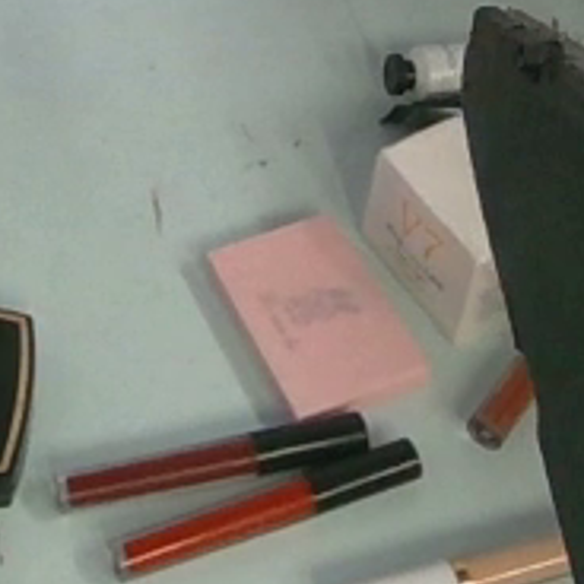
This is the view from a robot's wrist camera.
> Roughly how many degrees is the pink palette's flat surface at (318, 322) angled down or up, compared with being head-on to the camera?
Up by 34 degrees
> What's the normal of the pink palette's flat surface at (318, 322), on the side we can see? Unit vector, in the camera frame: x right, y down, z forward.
[0.09, -0.57, -0.82]
